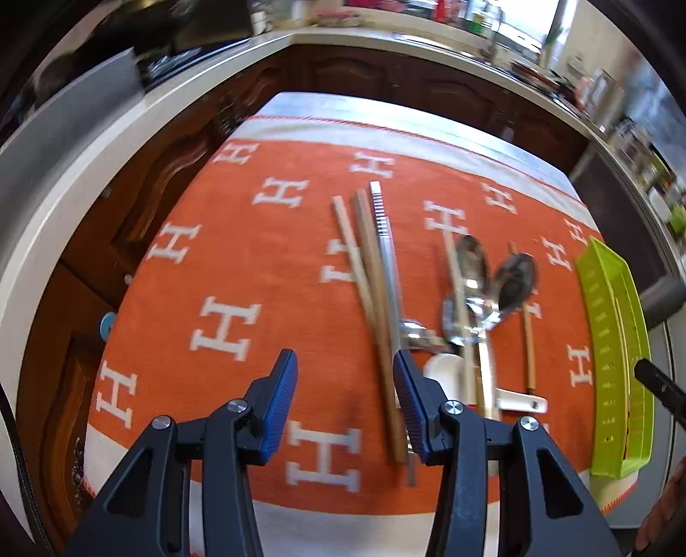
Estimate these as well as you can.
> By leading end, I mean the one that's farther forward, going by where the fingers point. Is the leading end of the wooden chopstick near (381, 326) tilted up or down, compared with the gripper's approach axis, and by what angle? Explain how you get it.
Ends: upper (360, 189); lower (396, 464)
Axis, lower to upper (right, down, forward): [-0.07, -0.85, 0.52]
Fingers: [-0.02, -0.22, 0.98]
Result: Up by 46 degrees
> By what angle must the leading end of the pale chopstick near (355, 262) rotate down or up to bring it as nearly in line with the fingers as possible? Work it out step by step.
Ends: upper (336, 196); lower (374, 330)
Axis, lower to upper (right, down, forward): [-0.21, -0.86, 0.47]
Fingers: [-0.02, -0.22, 0.98]
Result: Turn it down by 48 degrees
